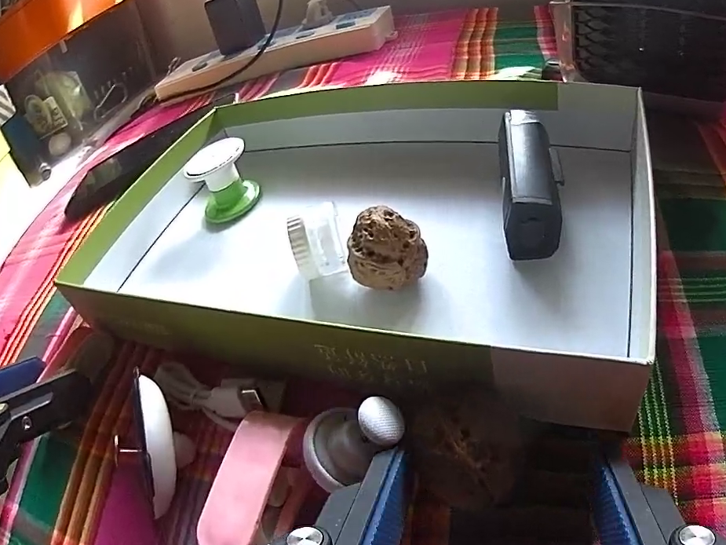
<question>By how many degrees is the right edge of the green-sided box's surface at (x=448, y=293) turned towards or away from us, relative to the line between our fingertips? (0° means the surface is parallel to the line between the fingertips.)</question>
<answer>5 degrees towards us</answer>
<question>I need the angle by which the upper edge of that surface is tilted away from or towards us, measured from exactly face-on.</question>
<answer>42 degrees away from us</answer>
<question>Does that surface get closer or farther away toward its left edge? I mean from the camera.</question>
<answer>farther away</answer>
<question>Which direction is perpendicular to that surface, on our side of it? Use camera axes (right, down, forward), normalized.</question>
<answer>x=-0.28, y=-0.69, z=-0.67</answer>
